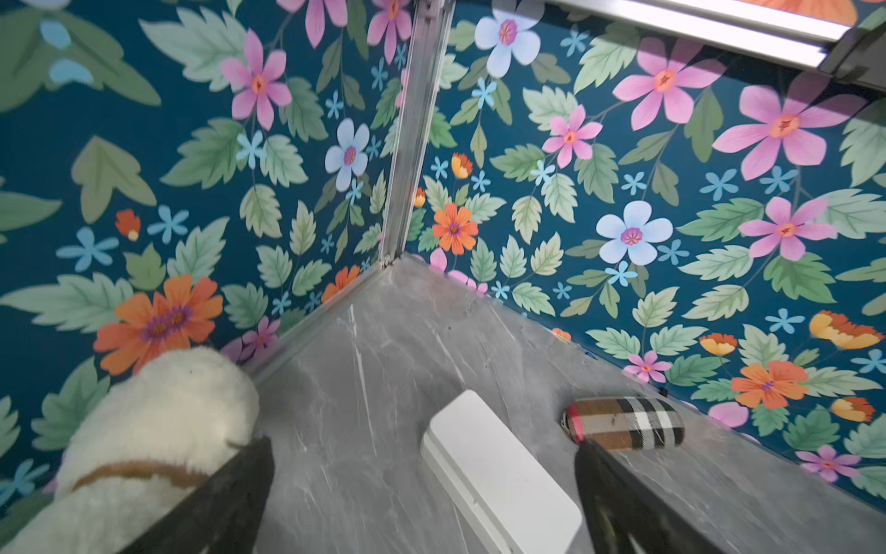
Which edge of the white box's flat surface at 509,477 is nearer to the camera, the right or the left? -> left
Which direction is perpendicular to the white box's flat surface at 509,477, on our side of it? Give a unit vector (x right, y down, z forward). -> [0.22, -0.73, -0.64]
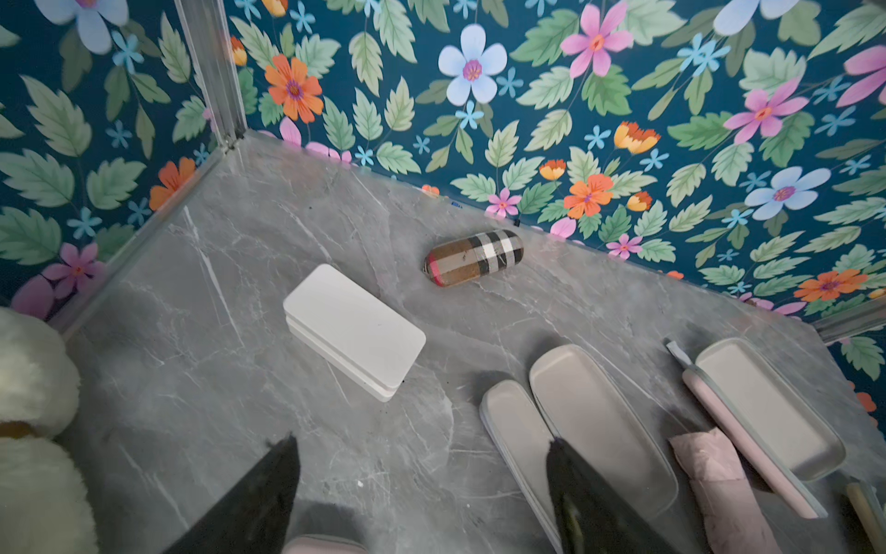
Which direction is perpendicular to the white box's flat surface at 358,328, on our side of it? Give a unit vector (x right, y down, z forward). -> [0.29, -0.53, -0.79]
